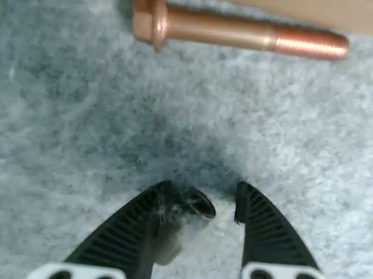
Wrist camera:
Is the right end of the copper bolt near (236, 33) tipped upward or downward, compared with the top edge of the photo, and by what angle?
8 degrees down
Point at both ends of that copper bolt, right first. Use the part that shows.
(347, 49) and (133, 18)
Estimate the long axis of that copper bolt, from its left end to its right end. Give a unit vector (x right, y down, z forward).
x=0.99, y=0.10, z=0.06
